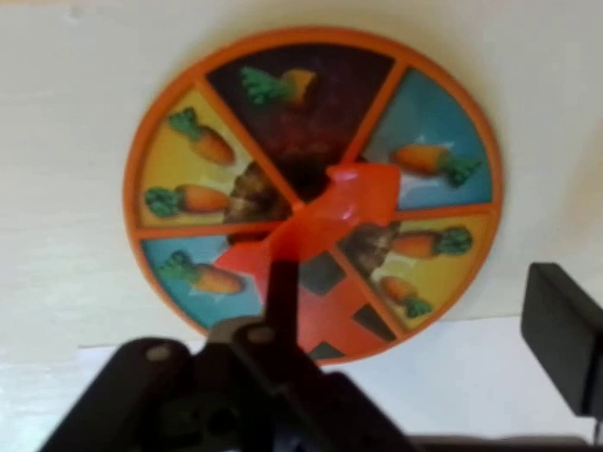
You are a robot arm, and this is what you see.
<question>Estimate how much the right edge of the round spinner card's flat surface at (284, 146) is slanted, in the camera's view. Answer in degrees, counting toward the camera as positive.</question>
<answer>0</answer>
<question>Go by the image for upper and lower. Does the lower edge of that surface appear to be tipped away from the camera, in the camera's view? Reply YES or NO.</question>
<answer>YES</answer>
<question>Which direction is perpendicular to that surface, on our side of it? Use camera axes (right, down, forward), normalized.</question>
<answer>x=0.03, y=0.50, z=-0.87</answer>
